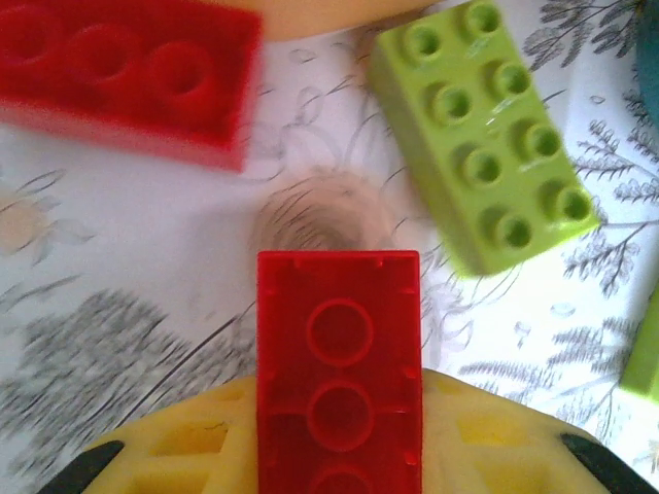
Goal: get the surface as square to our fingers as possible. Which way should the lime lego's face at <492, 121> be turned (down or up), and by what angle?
turn it down by 31°
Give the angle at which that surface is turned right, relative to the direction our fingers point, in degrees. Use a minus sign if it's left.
5
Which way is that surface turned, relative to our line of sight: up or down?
up
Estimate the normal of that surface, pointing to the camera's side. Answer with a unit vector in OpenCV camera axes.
x=0.05, y=-0.10, z=-0.99
